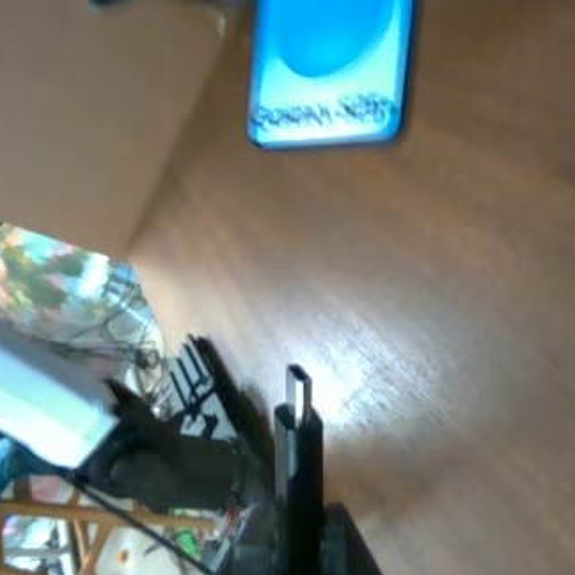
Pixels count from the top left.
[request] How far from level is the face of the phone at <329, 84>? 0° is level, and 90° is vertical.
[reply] 25 degrees
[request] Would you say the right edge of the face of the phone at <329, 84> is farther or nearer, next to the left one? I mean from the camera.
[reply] nearer
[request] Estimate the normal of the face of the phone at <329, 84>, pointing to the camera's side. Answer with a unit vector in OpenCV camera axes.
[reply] [-0.55, -0.01, -0.83]
